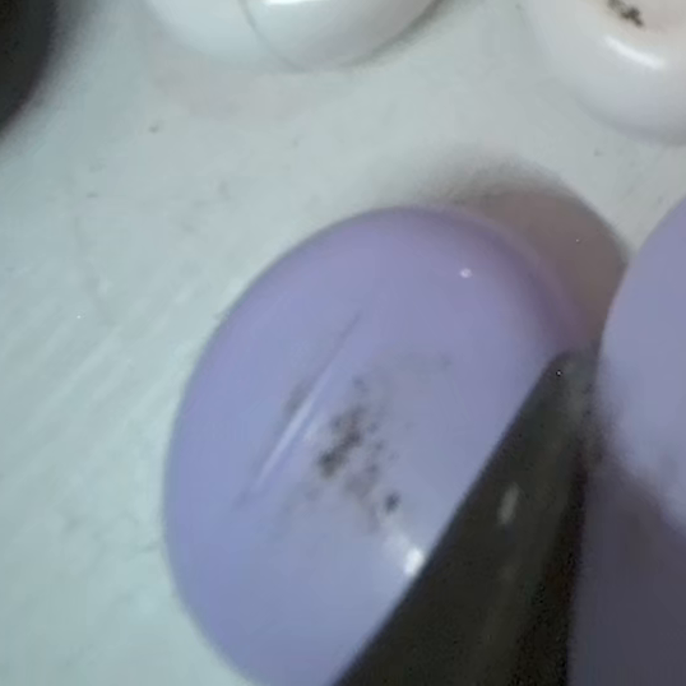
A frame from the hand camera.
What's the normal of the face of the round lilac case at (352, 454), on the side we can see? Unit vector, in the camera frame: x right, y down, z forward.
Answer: [-0.22, -0.04, -0.97]
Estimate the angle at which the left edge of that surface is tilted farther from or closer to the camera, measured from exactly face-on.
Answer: 12° farther
